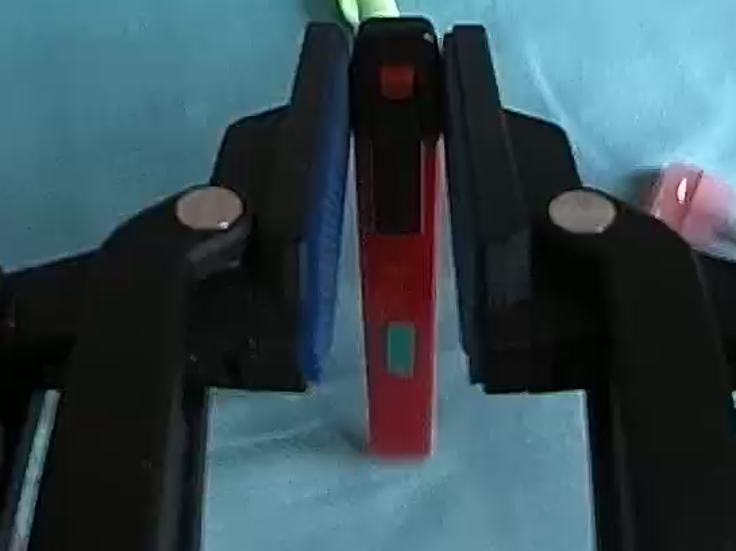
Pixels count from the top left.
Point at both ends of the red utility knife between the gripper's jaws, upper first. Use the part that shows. (x=394, y=19) and (x=406, y=457)
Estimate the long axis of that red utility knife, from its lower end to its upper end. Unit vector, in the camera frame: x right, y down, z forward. (-0.04, -0.70, -0.71)
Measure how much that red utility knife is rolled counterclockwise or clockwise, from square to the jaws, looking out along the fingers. 1° counterclockwise
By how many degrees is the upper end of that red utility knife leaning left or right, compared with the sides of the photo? 2° left
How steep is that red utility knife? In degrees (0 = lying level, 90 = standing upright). 56°
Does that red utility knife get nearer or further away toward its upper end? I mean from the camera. nearer
